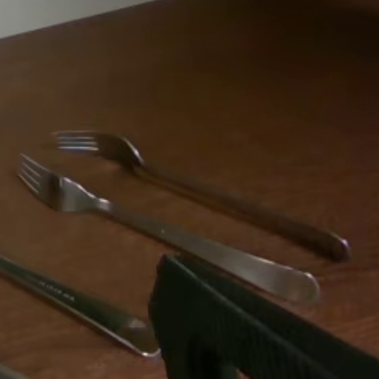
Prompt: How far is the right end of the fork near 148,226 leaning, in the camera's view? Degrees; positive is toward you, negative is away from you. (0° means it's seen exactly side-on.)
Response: 18

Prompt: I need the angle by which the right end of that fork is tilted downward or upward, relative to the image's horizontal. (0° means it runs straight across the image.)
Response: 21 deg down.

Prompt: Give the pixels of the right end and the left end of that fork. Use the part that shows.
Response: 319,294 and 15,174

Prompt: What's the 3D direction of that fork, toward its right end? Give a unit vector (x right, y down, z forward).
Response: x=0.92, y=0.30, z=-0.25

